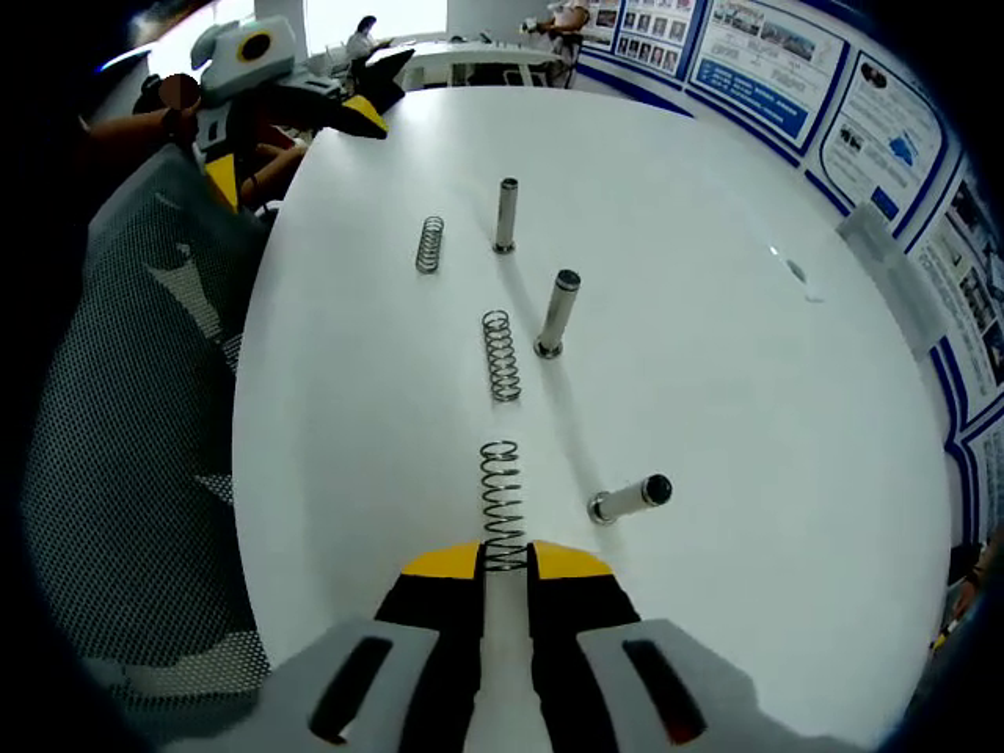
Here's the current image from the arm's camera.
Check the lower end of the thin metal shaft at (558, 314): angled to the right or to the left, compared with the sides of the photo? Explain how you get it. Ends: lower (544, 357); upper (571, 270)
Result: left
